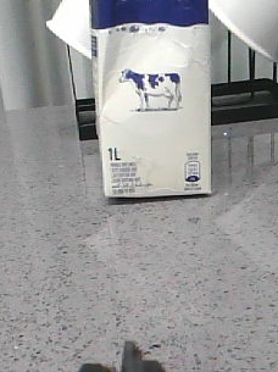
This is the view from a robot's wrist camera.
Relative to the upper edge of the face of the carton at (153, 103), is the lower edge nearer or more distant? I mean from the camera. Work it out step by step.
Normal (right, down, forward): [-0.01, 0.34, -0.94]
Result: More distant.
